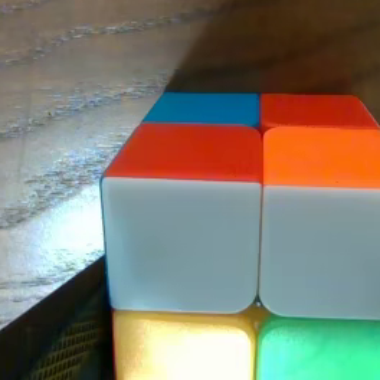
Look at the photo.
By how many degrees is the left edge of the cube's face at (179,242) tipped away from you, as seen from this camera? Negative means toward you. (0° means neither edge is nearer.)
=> 11
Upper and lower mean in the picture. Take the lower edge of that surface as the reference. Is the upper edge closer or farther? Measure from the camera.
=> Closer.
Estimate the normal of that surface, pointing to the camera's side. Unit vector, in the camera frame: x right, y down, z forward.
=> x=-0.15, y=0.41, z=-0.90
